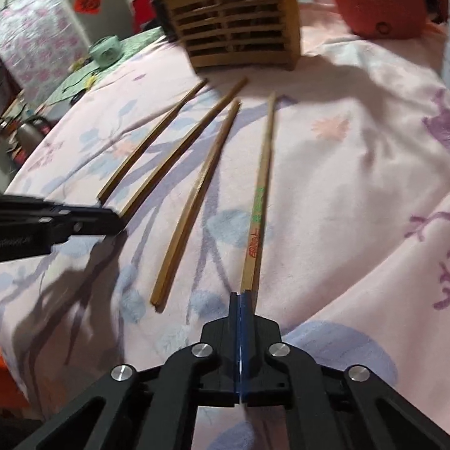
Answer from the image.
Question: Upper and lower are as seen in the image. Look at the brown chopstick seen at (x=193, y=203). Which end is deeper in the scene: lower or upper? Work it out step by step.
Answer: Ends: upper (x=239, y=100); lower (x=155, y=310)
Axis, lower to upper (right, down, forward): x=0.27, y=-0.85, z=0.46
Result: Upper

